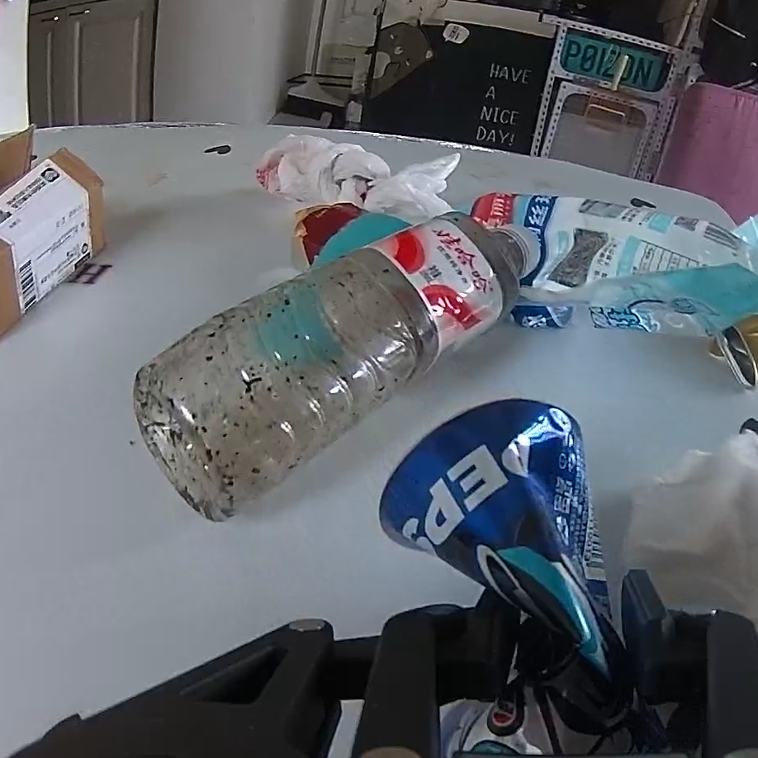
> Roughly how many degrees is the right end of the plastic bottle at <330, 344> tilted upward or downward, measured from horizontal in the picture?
33 degrees upward
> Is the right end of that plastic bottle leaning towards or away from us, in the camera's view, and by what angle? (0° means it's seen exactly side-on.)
37 degrees away from us
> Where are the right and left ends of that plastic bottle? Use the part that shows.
<513, 236> and <159, 465>
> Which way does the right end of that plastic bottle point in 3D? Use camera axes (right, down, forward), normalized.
[0.67, -0.48, 0.57]
